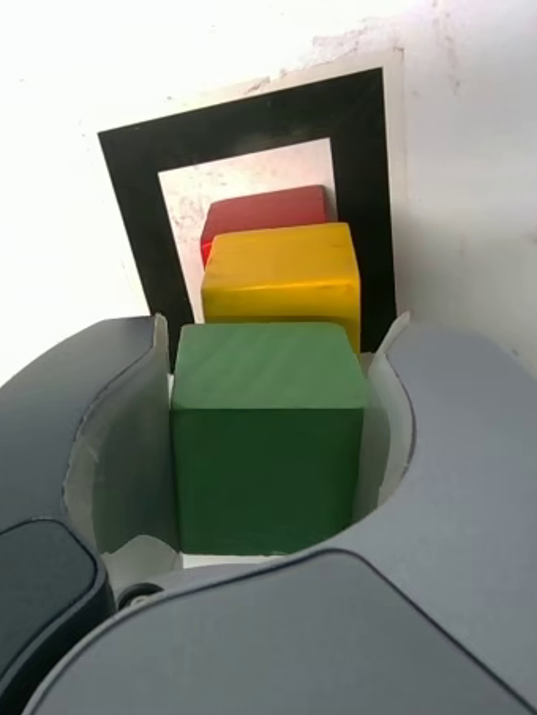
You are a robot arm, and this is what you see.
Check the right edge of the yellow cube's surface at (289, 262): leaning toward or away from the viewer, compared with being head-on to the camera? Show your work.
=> Normal (right, down, forward): x=-0.08, y=-0.83, z=-0.55
Result: Toward the viewer.
